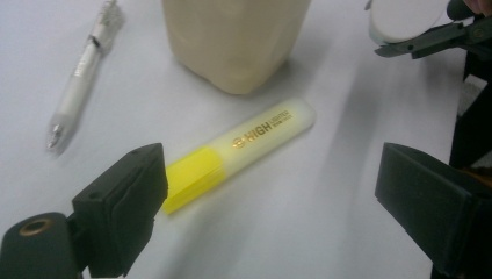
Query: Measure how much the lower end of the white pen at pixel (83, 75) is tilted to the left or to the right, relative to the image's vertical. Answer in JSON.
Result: {"direction": "left", "degrees": 23}
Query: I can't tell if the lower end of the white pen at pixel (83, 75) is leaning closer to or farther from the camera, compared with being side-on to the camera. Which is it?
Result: closer
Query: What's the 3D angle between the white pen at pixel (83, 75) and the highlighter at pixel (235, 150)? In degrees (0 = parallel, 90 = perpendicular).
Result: 53 degrees
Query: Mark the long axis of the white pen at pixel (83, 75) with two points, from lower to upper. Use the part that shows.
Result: (51, 150) and (116, 0)
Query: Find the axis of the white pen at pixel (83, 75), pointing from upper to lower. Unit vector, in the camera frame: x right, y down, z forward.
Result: [0.00, 0.87, -0.49]
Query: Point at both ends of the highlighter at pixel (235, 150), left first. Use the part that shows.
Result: (156, 197) and (310, 105)
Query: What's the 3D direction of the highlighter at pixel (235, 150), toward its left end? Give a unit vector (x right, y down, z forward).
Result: [-0.79, 0.47, -0.40]
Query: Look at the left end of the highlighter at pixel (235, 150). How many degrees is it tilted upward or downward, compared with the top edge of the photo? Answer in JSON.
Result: {"direction": "down", "degrees": 31}
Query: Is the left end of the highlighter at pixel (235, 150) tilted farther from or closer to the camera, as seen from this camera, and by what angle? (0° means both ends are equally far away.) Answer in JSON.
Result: {"direction": "closer", "degrees": 23}
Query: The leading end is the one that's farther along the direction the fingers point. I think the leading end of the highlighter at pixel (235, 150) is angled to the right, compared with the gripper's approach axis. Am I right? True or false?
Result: true
